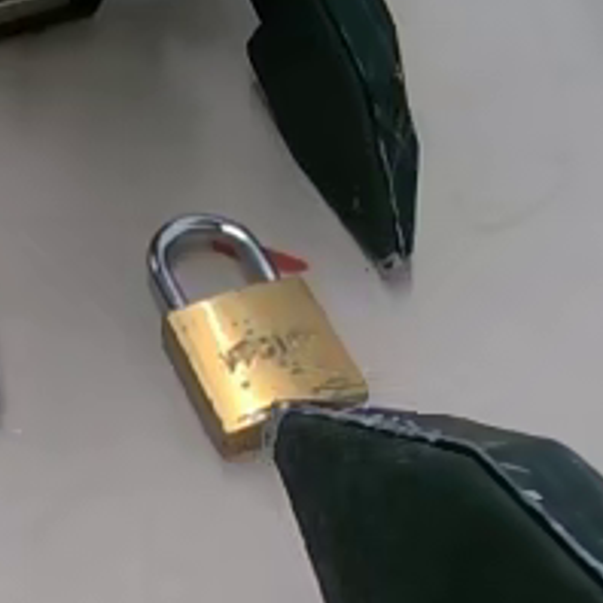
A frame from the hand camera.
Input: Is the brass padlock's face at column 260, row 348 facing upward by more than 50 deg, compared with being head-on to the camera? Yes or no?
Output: No.
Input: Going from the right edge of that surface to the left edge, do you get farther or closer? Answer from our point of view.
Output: Closer.
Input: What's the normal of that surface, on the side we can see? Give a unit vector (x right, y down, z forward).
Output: (0.28, -0.51, -0.81)
